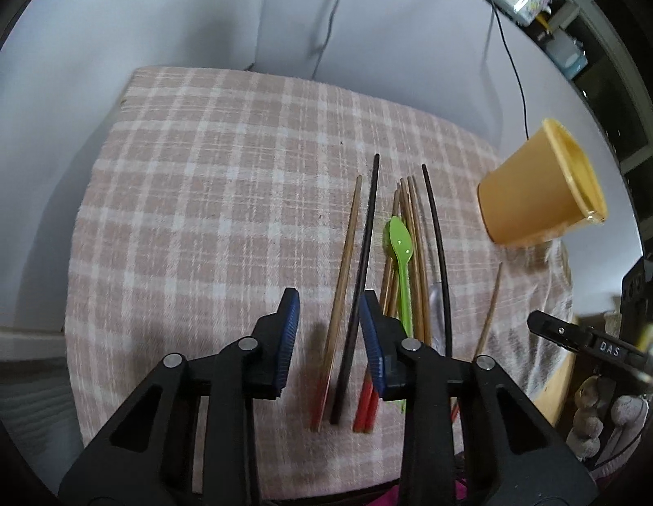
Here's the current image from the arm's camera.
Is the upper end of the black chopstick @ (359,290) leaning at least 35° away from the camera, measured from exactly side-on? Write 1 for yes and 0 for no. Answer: 0
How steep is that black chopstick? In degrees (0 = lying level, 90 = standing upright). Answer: 1°
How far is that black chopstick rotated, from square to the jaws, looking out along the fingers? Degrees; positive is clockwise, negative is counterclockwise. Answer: 13
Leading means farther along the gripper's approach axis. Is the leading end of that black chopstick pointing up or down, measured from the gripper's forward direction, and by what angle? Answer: 53° up
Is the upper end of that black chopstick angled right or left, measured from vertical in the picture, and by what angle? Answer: 9° right
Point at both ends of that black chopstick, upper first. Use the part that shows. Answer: (377,153) and (333,424)
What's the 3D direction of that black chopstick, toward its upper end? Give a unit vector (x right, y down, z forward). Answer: (0.18, -0.94, 0.29)
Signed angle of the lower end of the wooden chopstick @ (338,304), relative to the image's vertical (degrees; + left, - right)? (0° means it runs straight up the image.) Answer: 10
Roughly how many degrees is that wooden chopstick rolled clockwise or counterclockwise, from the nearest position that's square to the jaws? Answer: 13° clockwise
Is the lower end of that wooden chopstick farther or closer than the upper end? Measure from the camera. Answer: closer
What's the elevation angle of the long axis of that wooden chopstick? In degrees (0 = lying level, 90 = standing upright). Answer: 1°
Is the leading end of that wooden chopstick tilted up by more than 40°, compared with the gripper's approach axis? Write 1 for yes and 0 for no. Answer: 1
